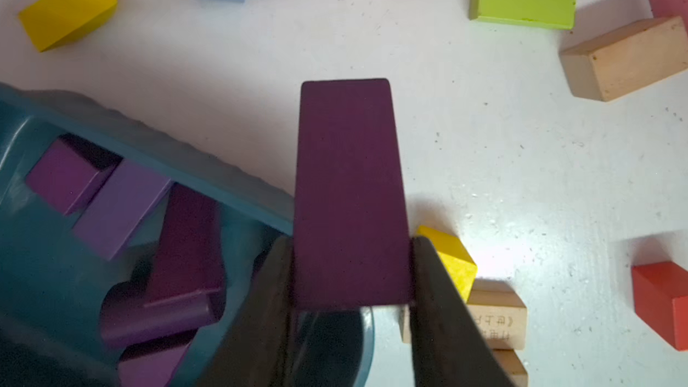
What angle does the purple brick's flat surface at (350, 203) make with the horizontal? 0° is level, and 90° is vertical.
37°
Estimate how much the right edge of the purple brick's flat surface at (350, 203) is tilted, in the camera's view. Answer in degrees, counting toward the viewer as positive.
5
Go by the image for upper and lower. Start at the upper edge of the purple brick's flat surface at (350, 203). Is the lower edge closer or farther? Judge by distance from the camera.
closer
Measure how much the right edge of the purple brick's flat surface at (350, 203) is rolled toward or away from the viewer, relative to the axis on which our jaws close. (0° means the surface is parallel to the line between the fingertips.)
toward by 5°
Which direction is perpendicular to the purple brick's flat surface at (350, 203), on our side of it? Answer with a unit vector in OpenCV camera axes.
x=-0.09, y=-0.29, z=-0.95
